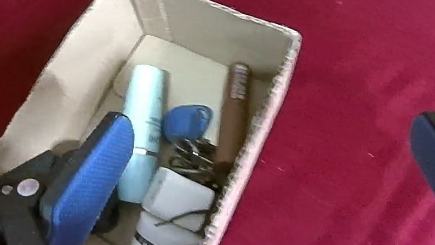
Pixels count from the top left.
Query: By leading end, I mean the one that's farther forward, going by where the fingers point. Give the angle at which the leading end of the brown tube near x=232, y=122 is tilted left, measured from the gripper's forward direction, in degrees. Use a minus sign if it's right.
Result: -4
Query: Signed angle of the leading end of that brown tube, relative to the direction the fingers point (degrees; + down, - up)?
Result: -28
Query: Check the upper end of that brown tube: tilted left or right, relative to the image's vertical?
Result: right
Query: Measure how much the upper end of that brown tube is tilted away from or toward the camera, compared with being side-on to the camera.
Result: away by 29 degrees
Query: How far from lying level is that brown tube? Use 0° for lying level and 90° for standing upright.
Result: 10 degrees
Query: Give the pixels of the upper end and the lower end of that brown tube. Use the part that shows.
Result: x=242, y=63 and x=223, y=182
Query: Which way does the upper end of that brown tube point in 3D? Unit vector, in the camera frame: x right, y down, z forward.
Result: x=0.17, y=-0.87, z=0.47
